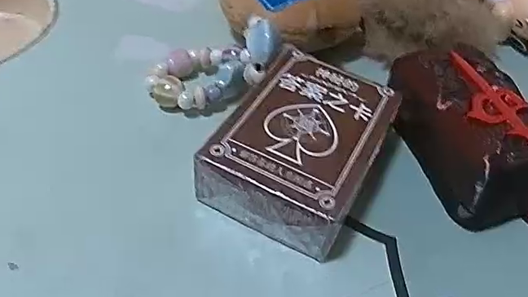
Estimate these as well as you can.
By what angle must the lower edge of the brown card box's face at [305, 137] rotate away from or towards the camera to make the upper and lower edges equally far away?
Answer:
Turn it away from the camera by 44°.
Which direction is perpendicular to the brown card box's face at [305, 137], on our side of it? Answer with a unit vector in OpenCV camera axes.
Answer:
(0.08, -0.67, -0.74)
